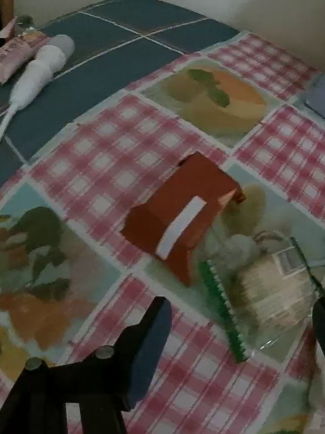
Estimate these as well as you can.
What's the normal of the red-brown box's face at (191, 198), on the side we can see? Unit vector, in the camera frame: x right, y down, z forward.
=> [0.09, -0.42, -0.90]
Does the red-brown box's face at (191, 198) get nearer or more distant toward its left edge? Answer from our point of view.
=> Nearer
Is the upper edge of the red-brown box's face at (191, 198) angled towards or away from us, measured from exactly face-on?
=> Away
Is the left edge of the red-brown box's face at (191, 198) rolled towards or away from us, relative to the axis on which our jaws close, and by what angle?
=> 20° towards
